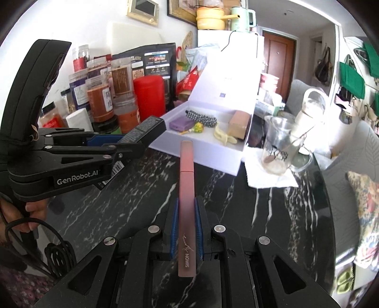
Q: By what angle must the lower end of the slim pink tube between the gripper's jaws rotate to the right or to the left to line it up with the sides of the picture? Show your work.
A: Ends: lower x=187, y=276; upper x=186, y=140
Result: 0°
